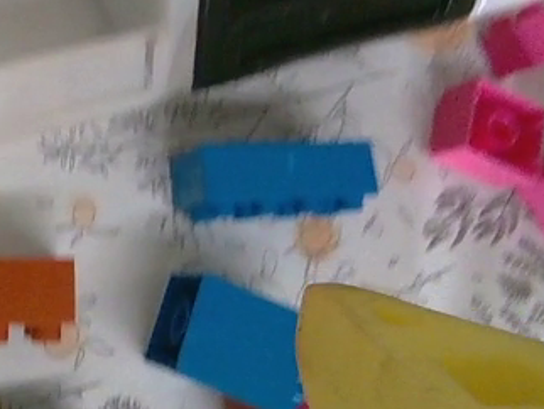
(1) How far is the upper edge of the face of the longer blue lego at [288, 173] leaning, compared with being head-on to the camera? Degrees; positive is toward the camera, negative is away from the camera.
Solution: -9
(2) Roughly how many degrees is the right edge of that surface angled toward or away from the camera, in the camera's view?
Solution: Away from the camera by 28°
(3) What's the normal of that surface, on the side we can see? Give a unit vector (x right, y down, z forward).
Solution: x=0.45, y=-0.09, z=-0.89
